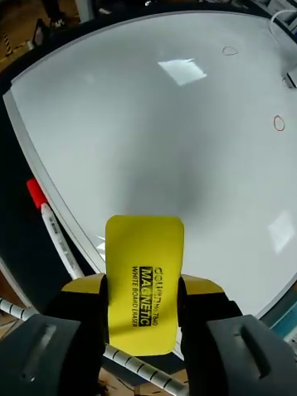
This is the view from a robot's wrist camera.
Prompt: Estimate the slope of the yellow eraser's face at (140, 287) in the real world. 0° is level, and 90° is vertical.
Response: 8°.

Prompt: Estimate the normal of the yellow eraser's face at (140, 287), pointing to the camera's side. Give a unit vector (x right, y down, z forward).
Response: x=0.03, y=-0.15, z=-0.99

